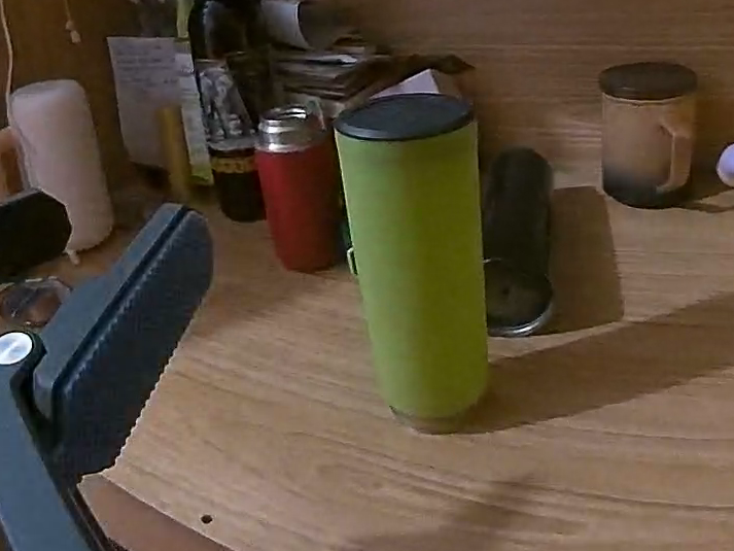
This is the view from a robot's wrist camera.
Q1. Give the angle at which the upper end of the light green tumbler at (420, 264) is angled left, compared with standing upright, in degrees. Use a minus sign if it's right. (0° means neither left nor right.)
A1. -1

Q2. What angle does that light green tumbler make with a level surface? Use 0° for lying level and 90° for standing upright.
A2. 89°

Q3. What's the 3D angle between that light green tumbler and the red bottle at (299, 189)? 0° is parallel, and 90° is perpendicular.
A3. 4°

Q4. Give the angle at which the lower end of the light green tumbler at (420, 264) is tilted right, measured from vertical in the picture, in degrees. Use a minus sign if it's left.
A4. 6

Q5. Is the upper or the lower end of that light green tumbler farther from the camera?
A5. lower

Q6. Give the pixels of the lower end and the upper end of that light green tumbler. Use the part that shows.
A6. (440, 432) and (404, 94)

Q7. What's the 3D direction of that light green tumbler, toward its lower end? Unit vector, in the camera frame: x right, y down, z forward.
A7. x=0.11, y=0.84, z=0.52

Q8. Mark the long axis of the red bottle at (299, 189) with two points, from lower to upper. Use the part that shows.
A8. (313, 271) and (288, 107)

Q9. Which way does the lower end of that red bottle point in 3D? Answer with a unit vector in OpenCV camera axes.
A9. x=0.11, y=0.88, z=0.46

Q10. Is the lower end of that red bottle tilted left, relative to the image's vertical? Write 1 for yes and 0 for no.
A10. 0

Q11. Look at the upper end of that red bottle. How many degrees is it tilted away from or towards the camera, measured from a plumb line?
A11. away by 4°

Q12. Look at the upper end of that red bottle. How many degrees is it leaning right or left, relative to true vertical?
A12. right by 1°

